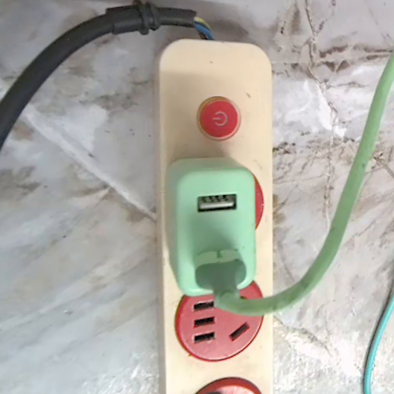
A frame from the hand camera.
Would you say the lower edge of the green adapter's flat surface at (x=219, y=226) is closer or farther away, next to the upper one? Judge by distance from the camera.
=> farther away
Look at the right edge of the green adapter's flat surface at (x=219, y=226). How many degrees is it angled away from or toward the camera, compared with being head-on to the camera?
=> 6° away from the camera
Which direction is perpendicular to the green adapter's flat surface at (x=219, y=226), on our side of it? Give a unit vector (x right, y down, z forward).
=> (0.06, 0.11, -0.99)
